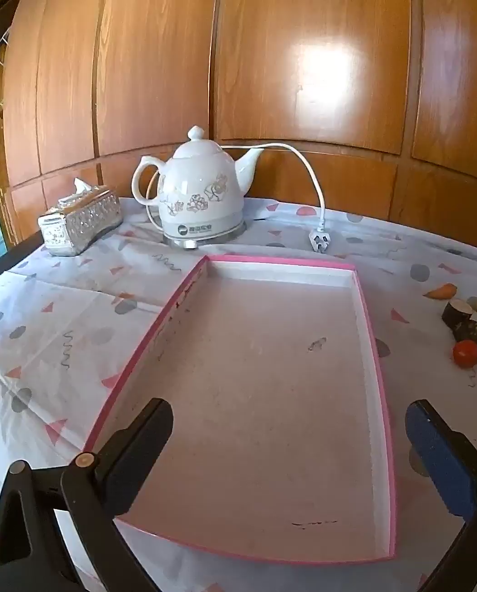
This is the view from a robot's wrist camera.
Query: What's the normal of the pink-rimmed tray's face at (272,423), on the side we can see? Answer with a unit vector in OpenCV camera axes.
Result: (-0.06, -0.83, -0.56)
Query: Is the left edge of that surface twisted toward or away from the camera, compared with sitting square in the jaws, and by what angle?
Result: 2 degrees toward the camera
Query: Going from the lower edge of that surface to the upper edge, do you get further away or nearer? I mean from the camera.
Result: further away
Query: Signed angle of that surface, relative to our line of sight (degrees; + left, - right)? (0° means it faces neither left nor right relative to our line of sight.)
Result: 0
